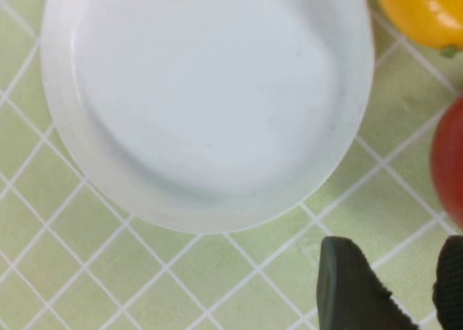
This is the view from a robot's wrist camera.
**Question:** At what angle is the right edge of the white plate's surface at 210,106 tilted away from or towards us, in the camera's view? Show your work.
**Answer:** Normal (right, down, forward): (-0.30, 0.16, -0.94)
Result: 20° towards us

